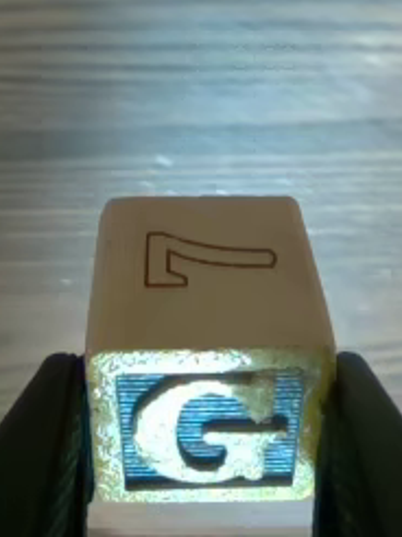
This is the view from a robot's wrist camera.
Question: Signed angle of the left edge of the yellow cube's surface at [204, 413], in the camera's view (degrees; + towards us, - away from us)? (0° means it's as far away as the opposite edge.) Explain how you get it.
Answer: Normal (right, down, forward): (0.02, 0.65, -0.76)
Result: 2

